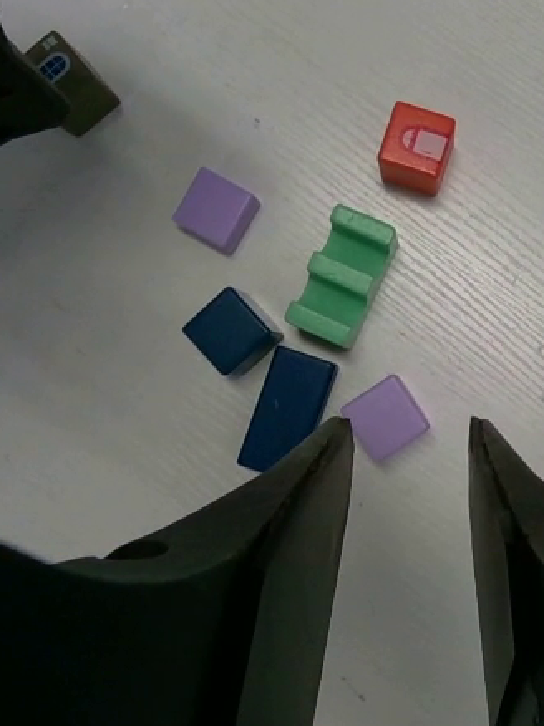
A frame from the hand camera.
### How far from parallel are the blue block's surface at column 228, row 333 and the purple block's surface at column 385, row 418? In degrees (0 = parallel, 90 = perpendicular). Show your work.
Normal (right, down, forward): (-0.22, -0.03, -0.97)
Other normal: (-0.25, -0.06, -0.97)
Result: 3°

